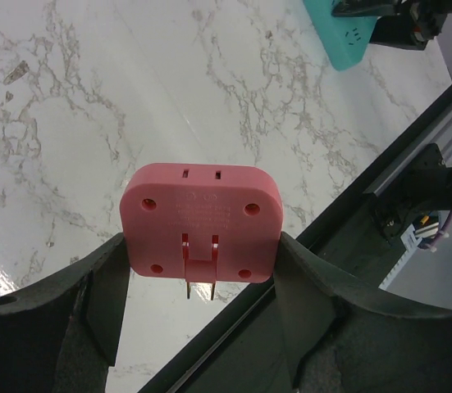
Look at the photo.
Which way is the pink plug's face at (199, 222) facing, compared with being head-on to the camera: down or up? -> Down
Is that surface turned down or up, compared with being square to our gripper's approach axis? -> Up
